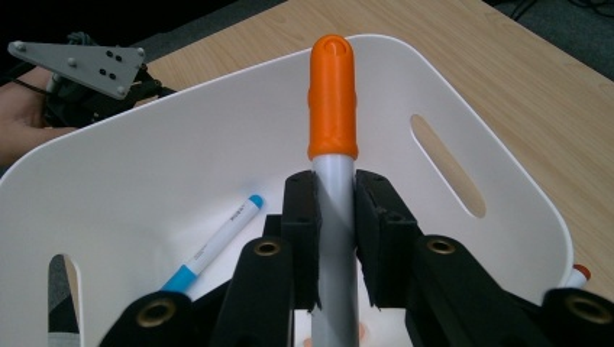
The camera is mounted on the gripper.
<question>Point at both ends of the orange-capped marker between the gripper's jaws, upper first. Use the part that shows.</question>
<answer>x=332, y=35 and x=332, y=158</answer>
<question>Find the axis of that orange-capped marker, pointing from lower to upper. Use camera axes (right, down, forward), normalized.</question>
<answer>x=0.01, y=-0.99, z=0.16</answer>
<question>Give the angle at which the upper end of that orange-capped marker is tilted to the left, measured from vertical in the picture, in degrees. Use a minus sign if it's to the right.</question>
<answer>0</answer>
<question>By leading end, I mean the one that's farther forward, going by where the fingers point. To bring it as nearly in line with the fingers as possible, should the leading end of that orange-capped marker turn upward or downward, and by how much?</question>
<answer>turn it down by 63°</answer>
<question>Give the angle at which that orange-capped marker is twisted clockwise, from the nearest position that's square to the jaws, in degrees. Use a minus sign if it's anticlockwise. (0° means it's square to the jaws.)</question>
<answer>1</answer>
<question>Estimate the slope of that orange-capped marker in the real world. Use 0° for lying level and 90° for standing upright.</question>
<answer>19°</answer>
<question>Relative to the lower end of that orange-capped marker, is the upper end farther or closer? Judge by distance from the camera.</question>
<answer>farther</answer>
